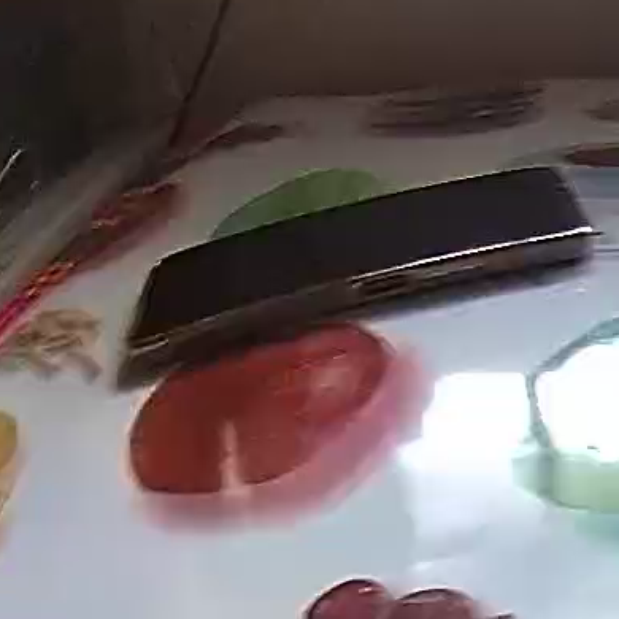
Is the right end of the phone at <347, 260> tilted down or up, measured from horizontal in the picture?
Up.

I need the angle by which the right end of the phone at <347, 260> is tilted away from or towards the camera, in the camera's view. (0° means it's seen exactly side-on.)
1 degree towards.

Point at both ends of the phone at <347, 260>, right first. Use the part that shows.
<592, 211> and <111, 336>

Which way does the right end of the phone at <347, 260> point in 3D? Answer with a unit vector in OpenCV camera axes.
(0.98, -0.21, -0.06)

